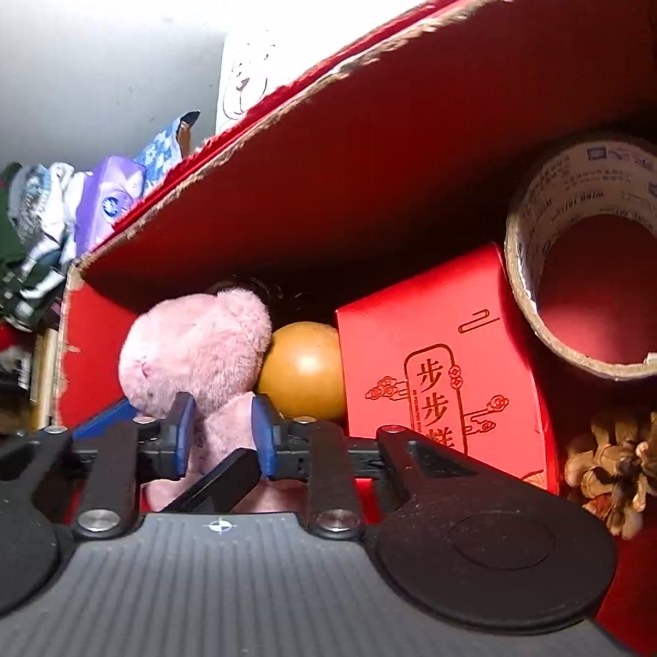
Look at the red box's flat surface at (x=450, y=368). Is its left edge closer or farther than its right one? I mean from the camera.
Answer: Farther
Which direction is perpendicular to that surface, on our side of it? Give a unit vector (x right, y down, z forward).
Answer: [-0.61, -0.17, -0.78]
